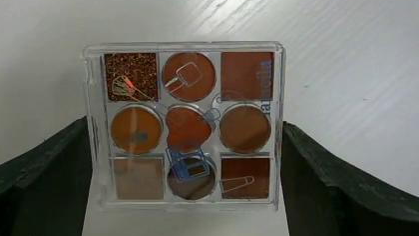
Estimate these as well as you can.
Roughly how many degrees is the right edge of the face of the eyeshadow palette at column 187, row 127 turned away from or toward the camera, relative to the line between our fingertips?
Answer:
1 degree toward the camera
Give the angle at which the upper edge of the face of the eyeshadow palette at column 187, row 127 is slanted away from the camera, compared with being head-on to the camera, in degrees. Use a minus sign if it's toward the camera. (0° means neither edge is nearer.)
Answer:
-21
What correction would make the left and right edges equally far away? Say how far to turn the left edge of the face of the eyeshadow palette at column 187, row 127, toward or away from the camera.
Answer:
Turn it 4 degrees toward the camera
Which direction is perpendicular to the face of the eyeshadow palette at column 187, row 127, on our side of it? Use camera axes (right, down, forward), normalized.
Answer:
[-0.01, 0.33, -0.94]
